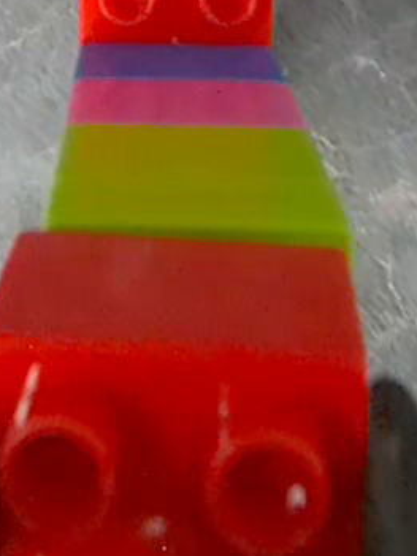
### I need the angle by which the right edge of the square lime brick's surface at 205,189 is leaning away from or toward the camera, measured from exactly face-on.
3 deg away from the camera.

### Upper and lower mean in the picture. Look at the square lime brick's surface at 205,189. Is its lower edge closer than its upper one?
Yes.

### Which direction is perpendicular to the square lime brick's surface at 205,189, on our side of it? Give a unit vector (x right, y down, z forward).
(0.02, -0.91, -0.42)

